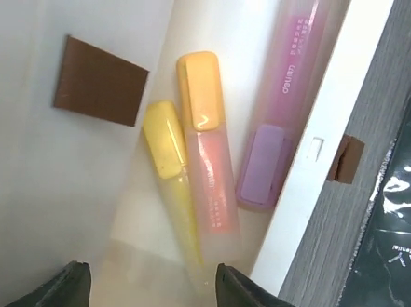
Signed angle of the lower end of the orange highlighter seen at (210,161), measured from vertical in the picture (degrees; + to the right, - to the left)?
7
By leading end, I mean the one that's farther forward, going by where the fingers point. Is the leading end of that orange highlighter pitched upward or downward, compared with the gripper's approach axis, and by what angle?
Up by 54 degrees
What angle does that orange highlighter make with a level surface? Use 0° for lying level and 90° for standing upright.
9 degrees
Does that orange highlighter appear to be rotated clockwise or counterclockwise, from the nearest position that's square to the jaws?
CCW
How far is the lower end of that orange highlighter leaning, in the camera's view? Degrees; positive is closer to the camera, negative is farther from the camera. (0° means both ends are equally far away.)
-6
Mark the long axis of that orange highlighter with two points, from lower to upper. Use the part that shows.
(222,262) and (196,52)
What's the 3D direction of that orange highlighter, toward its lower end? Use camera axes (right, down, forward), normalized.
[0.14, 0.99, 0.08]
